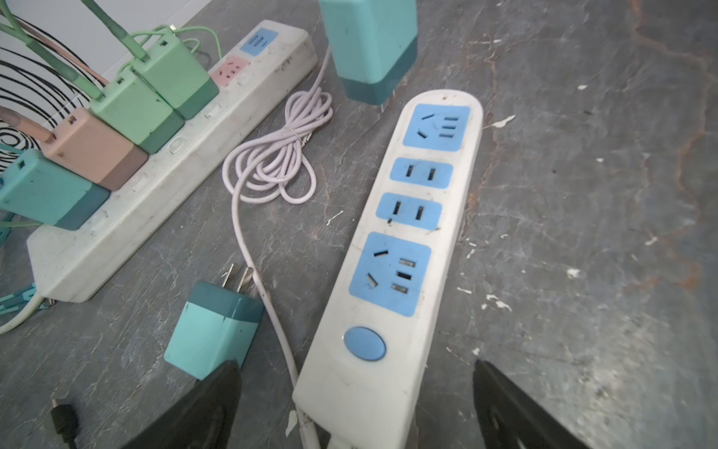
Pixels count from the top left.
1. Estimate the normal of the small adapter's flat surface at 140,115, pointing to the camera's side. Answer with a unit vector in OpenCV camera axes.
[0.71, 0.50, -0.50]
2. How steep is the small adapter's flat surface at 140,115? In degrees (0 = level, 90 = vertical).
88°
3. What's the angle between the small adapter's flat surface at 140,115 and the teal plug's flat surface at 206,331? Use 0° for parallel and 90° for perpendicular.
85°
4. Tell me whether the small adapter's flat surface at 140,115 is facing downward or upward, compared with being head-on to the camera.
Down
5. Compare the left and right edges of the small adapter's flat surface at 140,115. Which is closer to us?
Left
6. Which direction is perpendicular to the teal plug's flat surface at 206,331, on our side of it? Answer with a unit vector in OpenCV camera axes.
[-0.25, -0.37, -0.90]
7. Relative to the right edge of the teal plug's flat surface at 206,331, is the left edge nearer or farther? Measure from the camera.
Farther
